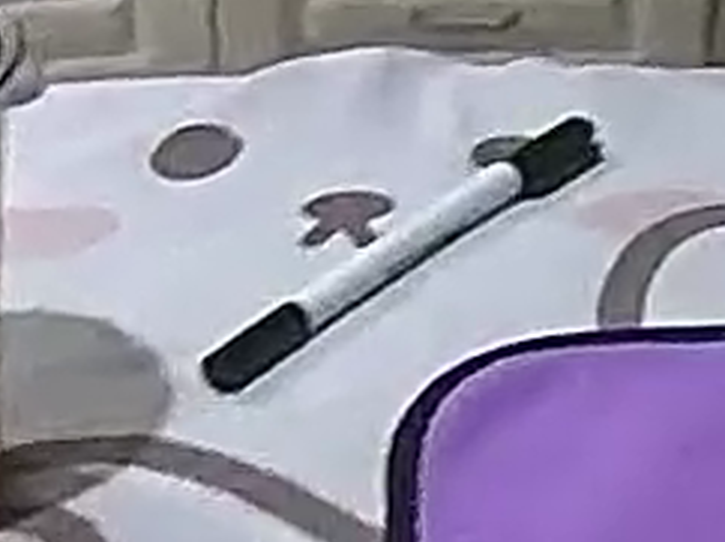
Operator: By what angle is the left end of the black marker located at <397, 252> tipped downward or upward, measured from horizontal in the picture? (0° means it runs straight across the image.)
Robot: down by 34°
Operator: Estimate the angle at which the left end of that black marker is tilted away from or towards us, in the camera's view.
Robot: towards by 42°
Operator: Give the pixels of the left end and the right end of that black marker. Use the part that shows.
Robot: <204, 384> and <592, 125>
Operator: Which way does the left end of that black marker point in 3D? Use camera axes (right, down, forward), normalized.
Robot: [-0.64, 0.42, -0.65]
